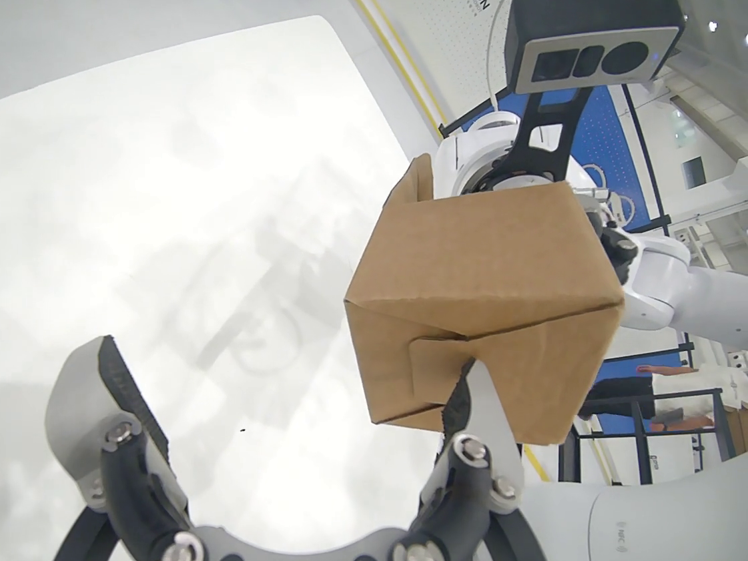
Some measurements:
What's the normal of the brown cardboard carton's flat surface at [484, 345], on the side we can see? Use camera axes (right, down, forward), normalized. [-0.19, 0.56, -0.81]
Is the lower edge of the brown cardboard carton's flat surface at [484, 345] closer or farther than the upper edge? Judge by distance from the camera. Farther
